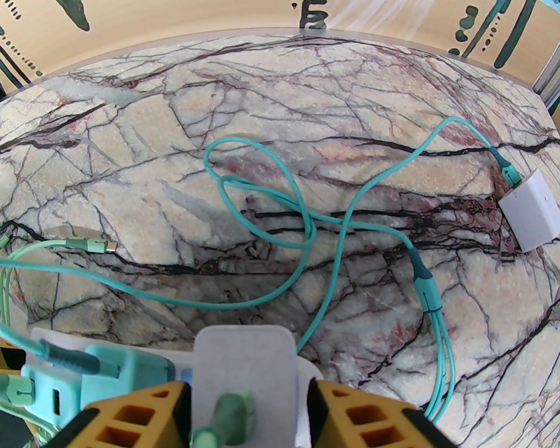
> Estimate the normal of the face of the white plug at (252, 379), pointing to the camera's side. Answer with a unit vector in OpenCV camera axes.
x=0.00, y=-0.44, z=-0.90
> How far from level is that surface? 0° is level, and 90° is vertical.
7°.
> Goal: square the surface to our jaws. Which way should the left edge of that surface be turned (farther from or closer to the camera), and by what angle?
Turn it closer to the camera by 4°.
